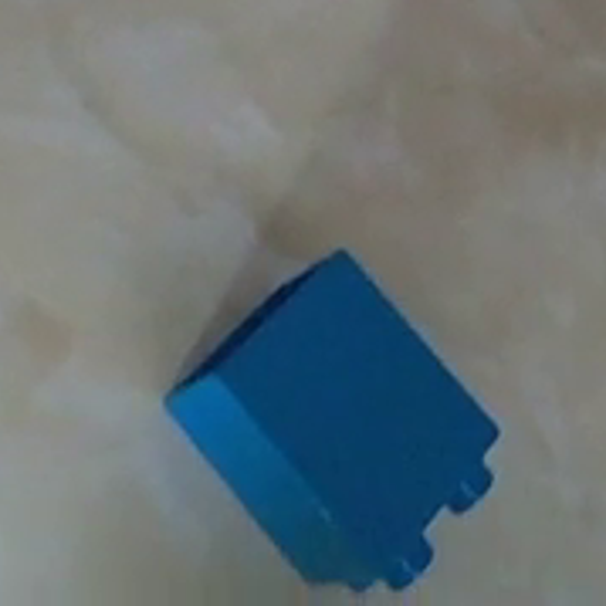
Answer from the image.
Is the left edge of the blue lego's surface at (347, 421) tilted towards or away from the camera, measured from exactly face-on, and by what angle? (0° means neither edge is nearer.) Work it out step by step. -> Normal (right, down, forward): x=0.36, y=-0.20, z=-0.91
Result: 23 degrees towards
